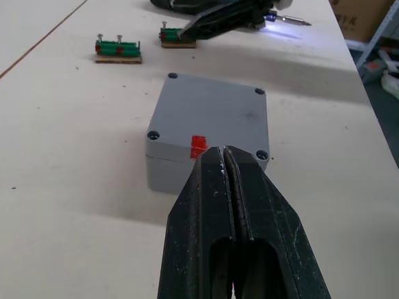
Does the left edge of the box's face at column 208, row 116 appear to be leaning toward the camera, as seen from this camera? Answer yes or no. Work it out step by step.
Normal (right, down, forward): (0.12, -0.61, -0.78)
Result: yes

